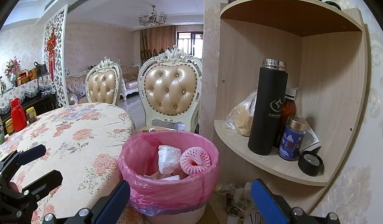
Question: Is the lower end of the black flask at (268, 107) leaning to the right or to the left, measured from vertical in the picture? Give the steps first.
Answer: Ends: lower (258, 154); upper (273, 59)
Result: To the left.

